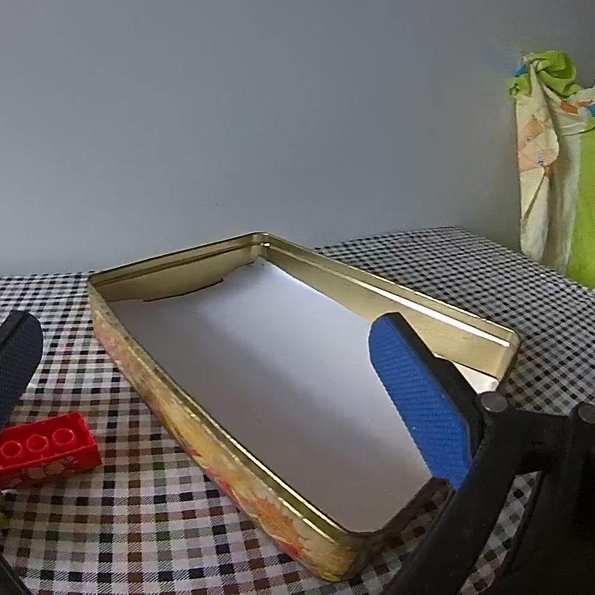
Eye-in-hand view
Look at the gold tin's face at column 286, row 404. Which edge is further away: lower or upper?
upper
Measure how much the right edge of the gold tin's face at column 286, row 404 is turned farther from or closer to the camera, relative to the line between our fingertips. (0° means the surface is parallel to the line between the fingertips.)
closer by 2 degrees
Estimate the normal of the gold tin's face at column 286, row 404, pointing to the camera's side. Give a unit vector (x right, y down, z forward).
[0.06, -0.87, -0.48]
